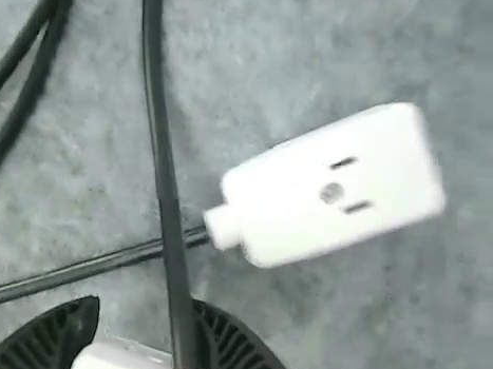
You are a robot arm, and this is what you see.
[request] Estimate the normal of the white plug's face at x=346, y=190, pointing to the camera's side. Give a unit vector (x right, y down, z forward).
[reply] x=0.14, y=0.10, z=-0.99
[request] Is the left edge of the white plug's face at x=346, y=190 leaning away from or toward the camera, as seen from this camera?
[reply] toward
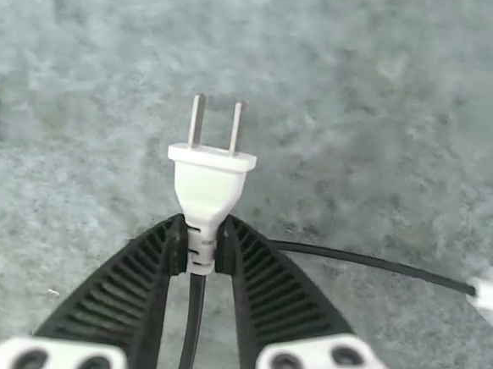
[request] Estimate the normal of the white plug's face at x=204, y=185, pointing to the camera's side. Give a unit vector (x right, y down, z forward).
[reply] x=-0.15, y=0.39, z=-0.91
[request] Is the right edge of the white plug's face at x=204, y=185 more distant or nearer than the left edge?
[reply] nearer
